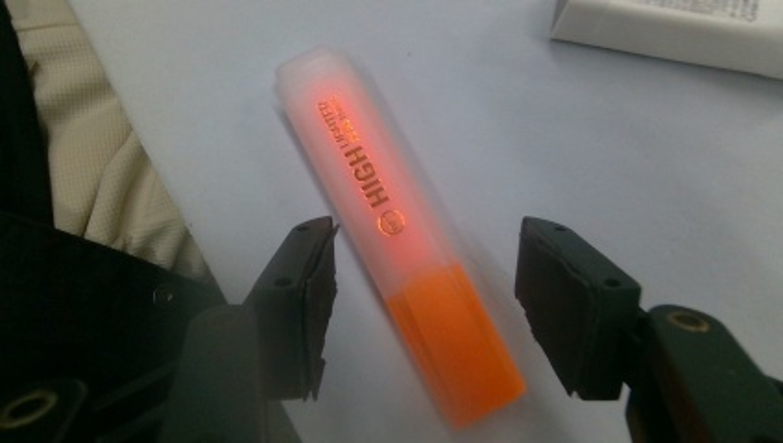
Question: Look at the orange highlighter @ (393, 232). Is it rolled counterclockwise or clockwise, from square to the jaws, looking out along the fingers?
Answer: Counterclockwise.

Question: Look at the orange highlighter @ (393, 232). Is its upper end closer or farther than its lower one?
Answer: Farther.

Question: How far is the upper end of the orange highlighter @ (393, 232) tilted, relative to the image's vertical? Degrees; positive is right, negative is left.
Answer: -28

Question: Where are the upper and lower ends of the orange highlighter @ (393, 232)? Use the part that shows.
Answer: (301, 55) and (488, 414)

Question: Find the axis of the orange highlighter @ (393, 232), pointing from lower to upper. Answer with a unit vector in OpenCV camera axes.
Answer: x=-0.46, y=-0.88, z=0.16

